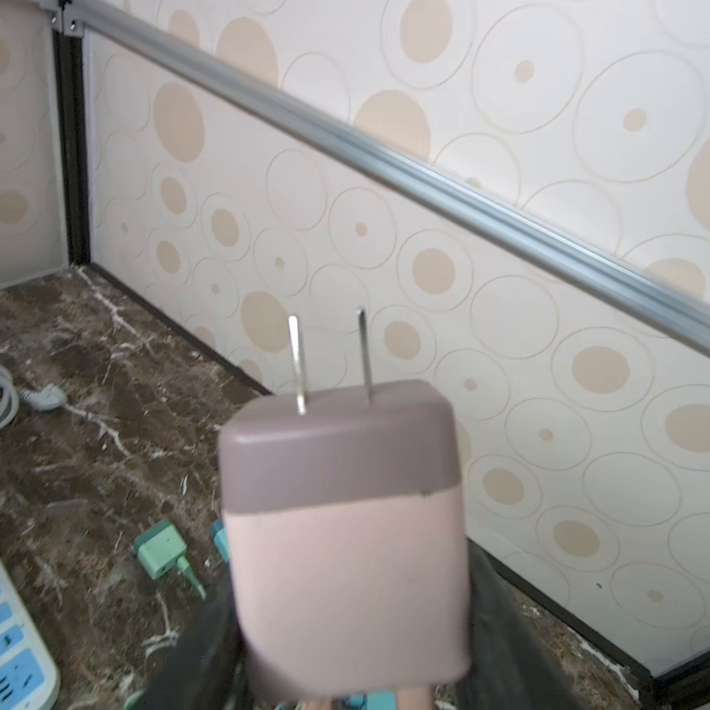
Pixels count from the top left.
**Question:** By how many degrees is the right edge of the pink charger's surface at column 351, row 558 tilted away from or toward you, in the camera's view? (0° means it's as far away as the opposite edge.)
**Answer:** 0 degrees

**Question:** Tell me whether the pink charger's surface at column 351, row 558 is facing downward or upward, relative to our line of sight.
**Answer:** down

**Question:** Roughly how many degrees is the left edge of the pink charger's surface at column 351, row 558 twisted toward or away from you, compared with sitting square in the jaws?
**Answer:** 0 degrees

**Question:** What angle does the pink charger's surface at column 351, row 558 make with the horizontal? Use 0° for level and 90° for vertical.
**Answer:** 59 degrees

